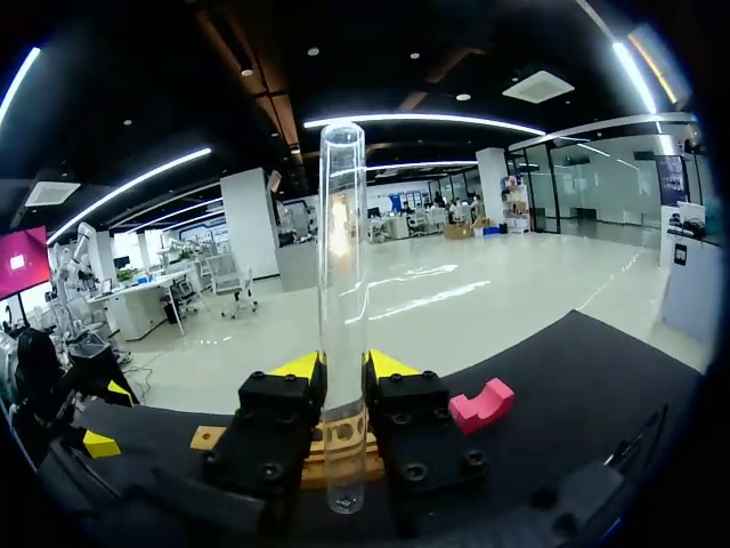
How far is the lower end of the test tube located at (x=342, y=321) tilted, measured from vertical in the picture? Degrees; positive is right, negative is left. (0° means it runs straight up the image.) 0
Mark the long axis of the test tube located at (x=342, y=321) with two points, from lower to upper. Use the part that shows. (x=346, y=513) and (x=343, y=123)
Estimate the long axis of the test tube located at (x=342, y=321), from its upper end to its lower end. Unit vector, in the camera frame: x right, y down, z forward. [0.01, 1.00, -0.08]
